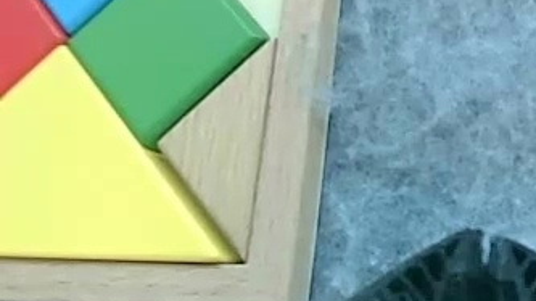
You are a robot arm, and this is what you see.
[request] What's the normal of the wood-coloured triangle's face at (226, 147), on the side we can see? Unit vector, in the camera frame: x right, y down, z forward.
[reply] [-0.48, -0.21, -0.85]
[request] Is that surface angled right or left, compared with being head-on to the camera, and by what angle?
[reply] left by 32 deg
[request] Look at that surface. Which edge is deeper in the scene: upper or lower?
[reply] upper
